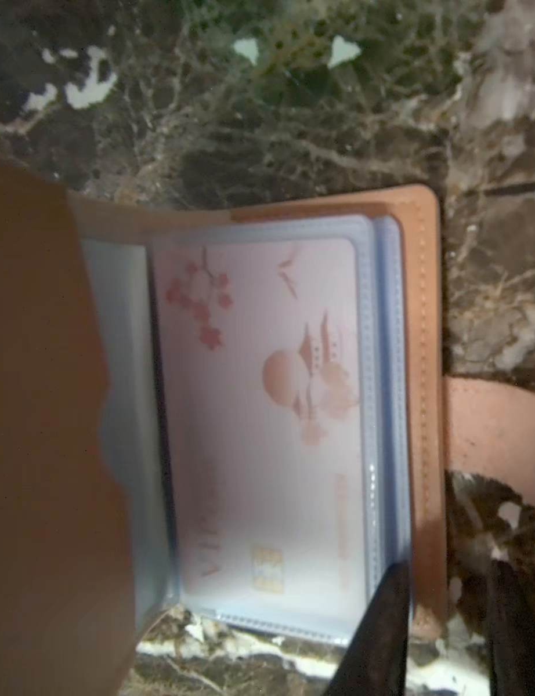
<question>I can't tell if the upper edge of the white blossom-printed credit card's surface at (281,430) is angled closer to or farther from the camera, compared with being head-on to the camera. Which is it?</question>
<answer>closer</answer>
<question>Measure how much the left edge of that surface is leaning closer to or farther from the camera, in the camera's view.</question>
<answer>36 deg farther</answer>
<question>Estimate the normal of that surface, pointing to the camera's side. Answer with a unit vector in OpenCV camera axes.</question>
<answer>(-0.60, 0.10, -0.80)</answer>
